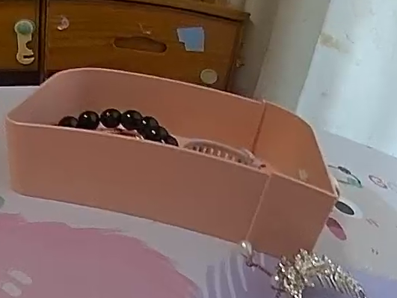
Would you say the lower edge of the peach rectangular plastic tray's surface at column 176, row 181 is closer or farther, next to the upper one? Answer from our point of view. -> farther
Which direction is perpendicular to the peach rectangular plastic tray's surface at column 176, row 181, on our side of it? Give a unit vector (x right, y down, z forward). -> [-0.11, 0.39, -0.91]
